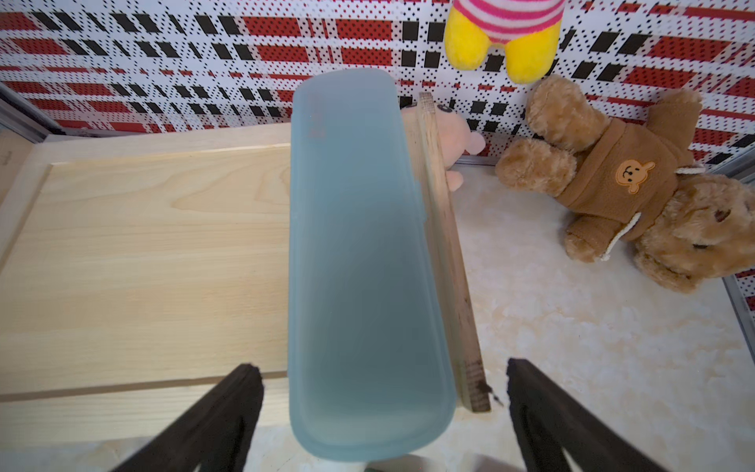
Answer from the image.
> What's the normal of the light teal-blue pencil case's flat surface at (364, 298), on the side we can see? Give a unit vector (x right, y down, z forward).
x=-0.04, y=-0.43, z=-0.90
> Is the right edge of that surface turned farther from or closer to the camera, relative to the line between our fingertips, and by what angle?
2° closer
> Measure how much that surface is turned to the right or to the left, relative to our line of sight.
5° left
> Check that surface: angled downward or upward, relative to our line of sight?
up
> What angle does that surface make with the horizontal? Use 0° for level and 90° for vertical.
1°
